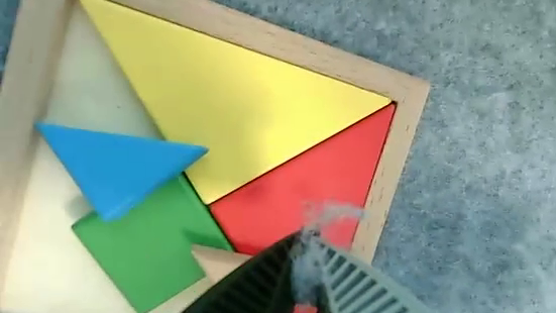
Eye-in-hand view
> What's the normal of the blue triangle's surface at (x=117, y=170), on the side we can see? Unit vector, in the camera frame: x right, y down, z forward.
(0.09, -0.24, -0.97)
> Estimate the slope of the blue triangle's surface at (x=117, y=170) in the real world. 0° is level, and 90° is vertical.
21 degrees
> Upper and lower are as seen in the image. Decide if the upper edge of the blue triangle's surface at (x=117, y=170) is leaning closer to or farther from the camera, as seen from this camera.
Farther
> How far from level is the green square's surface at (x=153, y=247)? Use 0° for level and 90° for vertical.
1 degree
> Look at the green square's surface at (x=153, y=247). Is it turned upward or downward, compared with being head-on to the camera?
Down
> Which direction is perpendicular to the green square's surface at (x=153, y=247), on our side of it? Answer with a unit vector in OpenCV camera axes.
(0.13, 0.12, -0.98)
